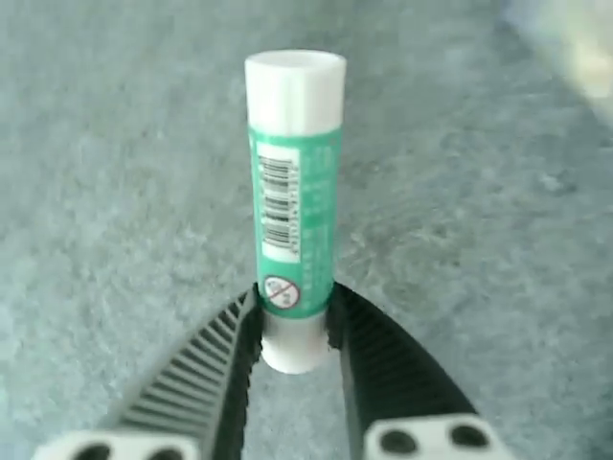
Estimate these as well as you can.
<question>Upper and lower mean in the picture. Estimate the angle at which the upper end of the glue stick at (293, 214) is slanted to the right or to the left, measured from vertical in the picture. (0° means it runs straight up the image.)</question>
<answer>right by 1°</answer>
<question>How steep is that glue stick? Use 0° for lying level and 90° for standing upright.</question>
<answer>25°</answer>
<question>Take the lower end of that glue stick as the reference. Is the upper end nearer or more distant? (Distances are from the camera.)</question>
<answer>nearer</answer>
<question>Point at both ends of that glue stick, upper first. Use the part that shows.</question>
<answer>(295, 50) and (292, 373)</answer>
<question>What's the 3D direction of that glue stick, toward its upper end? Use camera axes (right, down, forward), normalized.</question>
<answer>(0.02, -0.90, -0.43)</answer>
